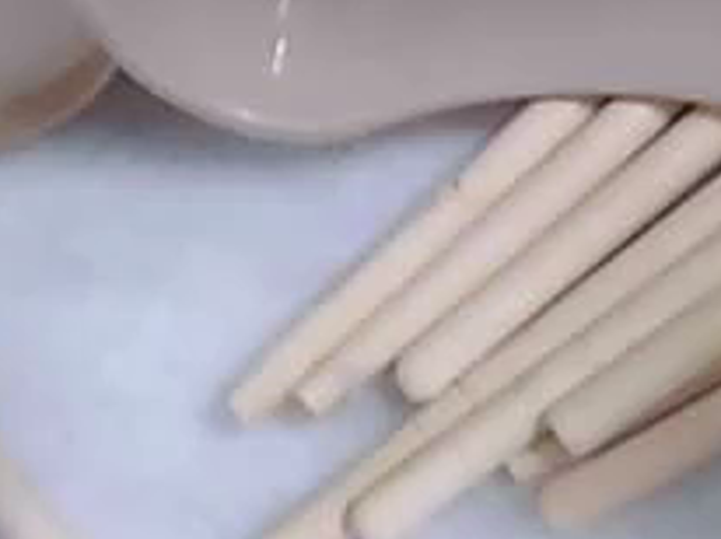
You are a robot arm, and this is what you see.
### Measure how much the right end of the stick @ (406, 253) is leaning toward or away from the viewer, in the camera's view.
3 degrees away.

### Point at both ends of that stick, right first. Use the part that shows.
(581, 91) and (233, 412)

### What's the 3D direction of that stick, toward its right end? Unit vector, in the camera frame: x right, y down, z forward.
[0.74, -0.67, 0.02]

